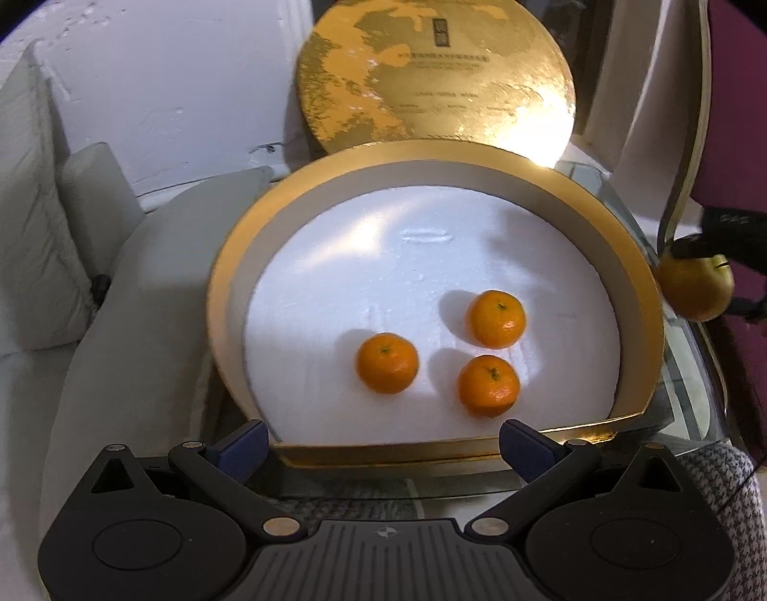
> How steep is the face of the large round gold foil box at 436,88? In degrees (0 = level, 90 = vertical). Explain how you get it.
Normal (right, down, forward): (-0.06, 0.24, -0.97)
Up: (-0.06, -0.58, -0.81)
Result: 50°.
